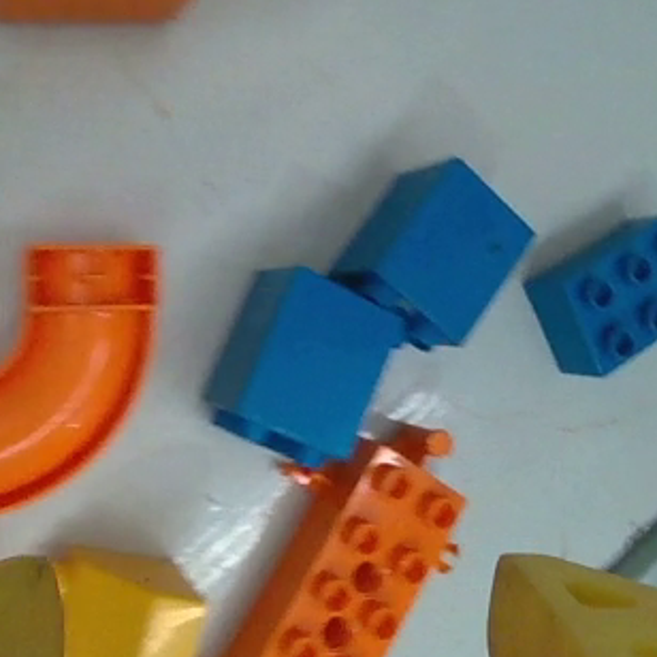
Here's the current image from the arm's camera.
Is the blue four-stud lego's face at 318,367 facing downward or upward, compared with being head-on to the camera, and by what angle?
5° down
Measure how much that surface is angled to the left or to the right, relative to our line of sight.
24° right
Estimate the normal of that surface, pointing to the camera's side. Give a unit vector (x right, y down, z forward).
[0.42, 0.03, -0.91]
